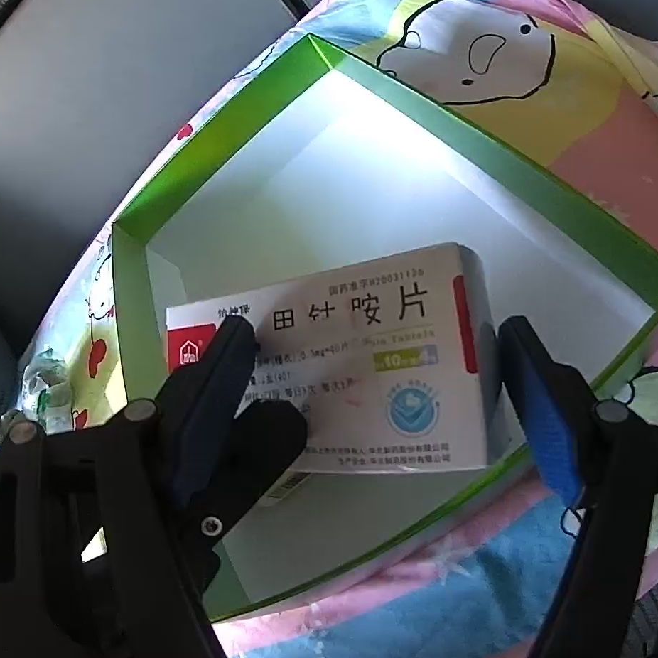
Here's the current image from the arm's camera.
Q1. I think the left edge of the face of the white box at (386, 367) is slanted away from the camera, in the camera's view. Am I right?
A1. yes

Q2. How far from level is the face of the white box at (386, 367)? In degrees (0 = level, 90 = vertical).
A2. 17 deg

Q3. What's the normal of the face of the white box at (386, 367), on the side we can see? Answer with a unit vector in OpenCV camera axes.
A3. [-0.51, -0.04, -0.86]

